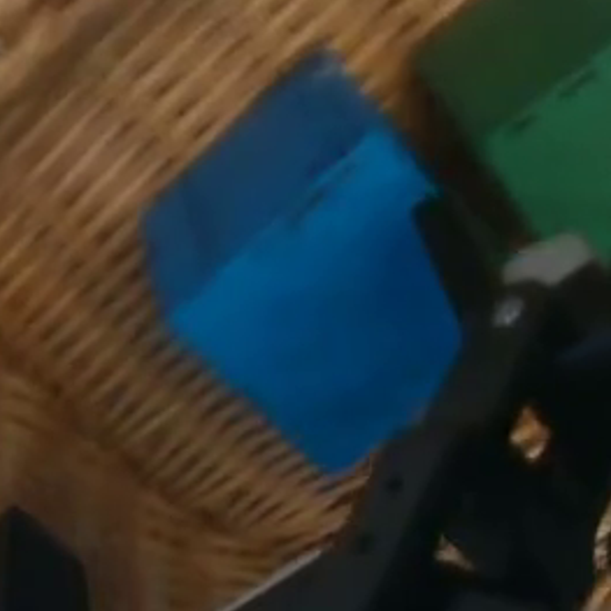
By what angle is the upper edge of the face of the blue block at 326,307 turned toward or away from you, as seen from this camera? 26 degrees toward
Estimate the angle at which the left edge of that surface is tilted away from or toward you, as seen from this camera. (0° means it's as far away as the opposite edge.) 8 degrees toward
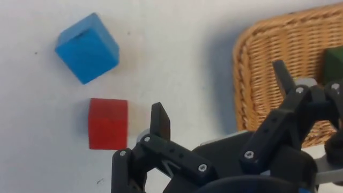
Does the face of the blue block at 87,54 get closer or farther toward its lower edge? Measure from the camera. farther
